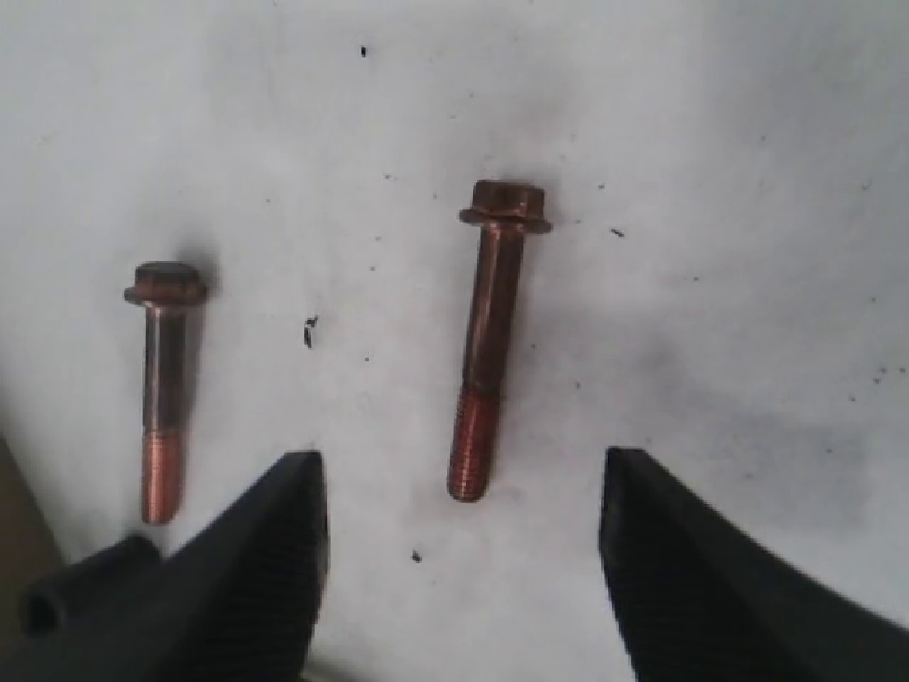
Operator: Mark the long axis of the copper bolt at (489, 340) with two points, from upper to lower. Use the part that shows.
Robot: (513, 182) and (466, 502)
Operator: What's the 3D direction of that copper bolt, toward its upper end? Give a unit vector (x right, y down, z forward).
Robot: [0.13, -0.96, -0.26]
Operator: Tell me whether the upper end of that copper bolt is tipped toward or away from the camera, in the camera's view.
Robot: Toward
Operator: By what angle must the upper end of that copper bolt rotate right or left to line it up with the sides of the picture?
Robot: Turn it left by 8 deg
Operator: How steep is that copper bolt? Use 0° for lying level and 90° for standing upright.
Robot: 3 deg
